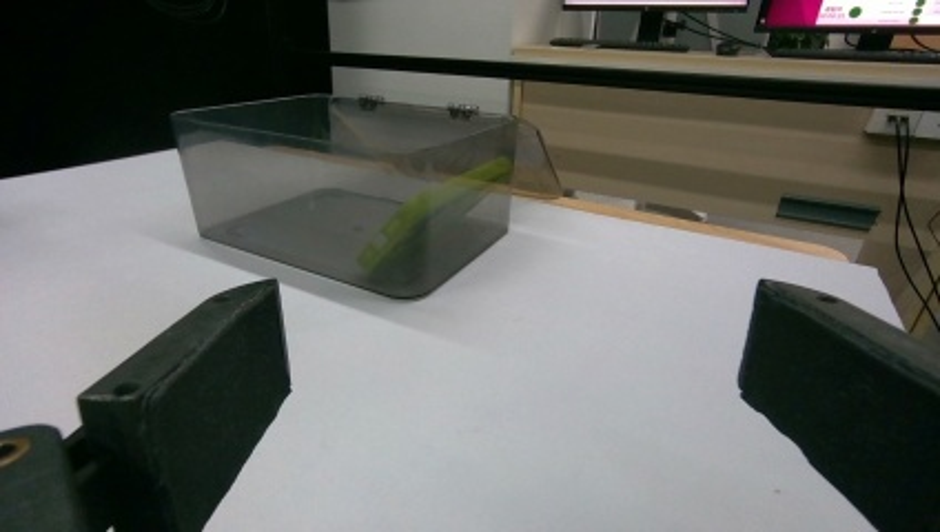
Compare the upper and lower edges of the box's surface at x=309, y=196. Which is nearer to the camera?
upper
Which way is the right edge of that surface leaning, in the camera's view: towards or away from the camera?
towards
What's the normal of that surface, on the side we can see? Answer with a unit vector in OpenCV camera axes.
(-0.47, 0.37, -0.80)
